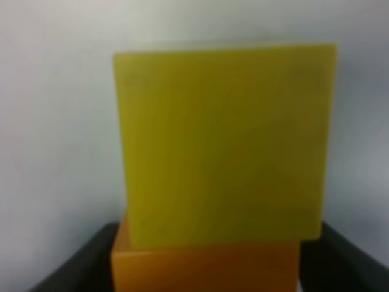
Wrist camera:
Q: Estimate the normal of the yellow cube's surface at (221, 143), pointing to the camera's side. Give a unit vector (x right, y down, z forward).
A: [0.05, 0.36, -0.93]
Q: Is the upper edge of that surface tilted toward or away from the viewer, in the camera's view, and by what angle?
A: toward the viewer by 21°
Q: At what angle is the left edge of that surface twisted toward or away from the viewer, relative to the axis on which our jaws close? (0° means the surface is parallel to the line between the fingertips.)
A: toward the viewer by 1°
